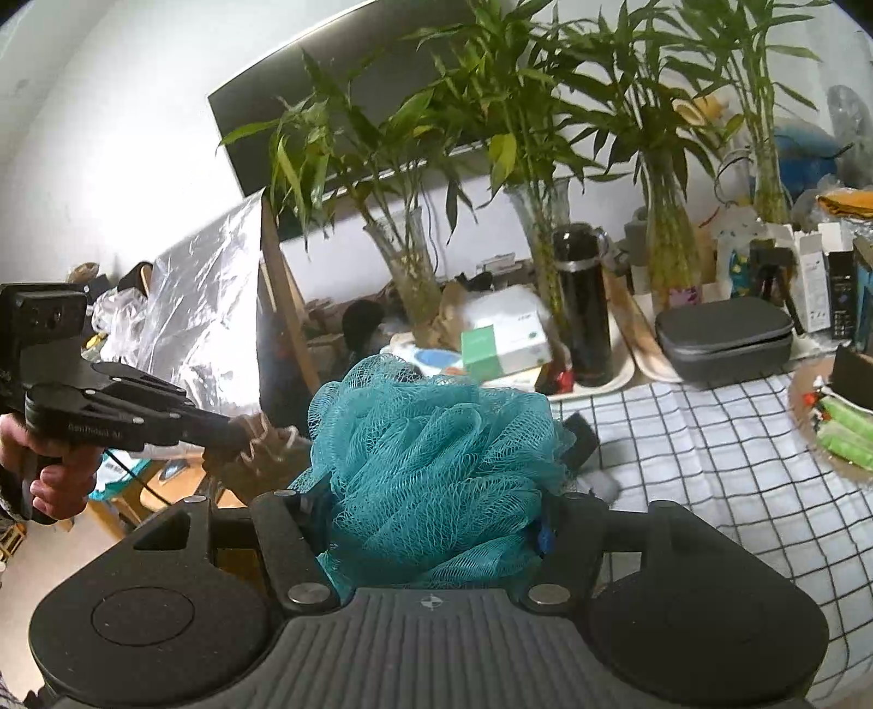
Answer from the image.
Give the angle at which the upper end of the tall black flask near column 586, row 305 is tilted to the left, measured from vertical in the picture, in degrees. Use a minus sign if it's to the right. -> 5
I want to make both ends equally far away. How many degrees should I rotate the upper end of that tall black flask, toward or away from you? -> Turn it away from me by 26°
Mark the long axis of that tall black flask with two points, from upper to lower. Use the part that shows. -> column 576, row 223 and column 591, row 387
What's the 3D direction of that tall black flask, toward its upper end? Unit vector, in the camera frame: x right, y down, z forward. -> x=-0.24, y=-0.85, z=-0.47
